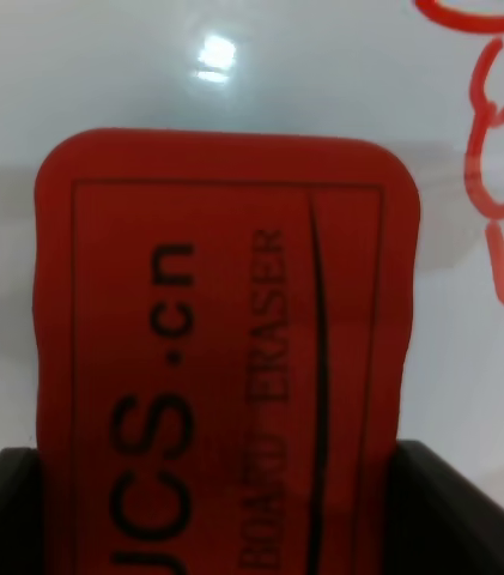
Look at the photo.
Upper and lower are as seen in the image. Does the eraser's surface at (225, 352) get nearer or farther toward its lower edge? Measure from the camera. farther
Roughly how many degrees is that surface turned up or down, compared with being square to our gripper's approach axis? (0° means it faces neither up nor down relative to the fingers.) 14 degrees up
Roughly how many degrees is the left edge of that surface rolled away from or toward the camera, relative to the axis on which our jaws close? 0 degrees
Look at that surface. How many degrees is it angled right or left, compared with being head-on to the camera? 3 degrees right
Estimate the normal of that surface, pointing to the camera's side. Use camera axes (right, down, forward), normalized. x=0.08, y=0.16, z=-0.98
